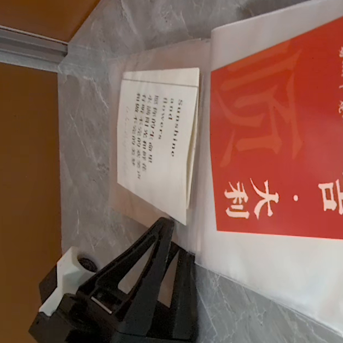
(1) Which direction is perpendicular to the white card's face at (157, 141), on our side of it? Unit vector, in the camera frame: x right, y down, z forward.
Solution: x=-0.91, y=-0.12, z=-0.41
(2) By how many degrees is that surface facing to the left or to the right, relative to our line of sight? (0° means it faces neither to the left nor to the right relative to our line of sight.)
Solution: To the left by 68°.
